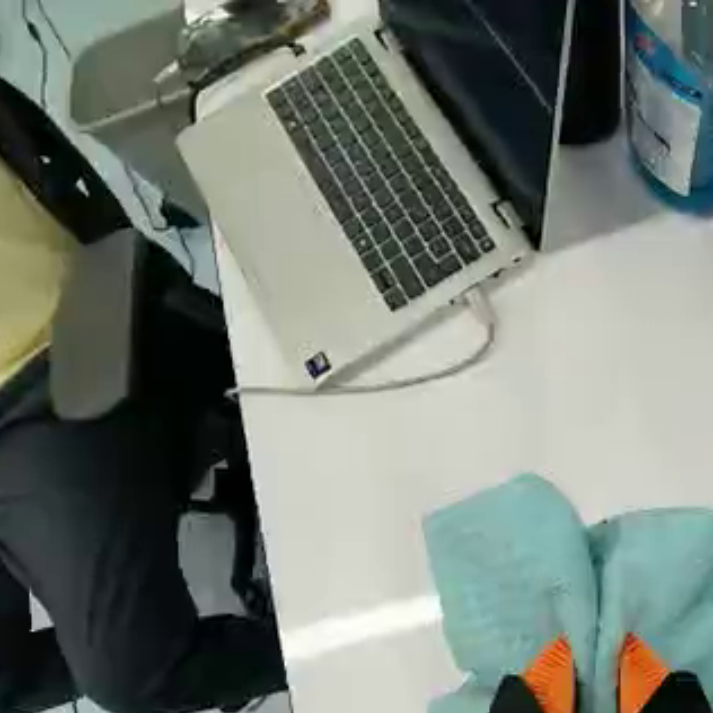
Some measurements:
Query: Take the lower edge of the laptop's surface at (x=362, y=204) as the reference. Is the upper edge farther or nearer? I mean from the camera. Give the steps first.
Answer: Normal (right, down, forward): [-0.46, -0.46, -0.75]
Result: farther
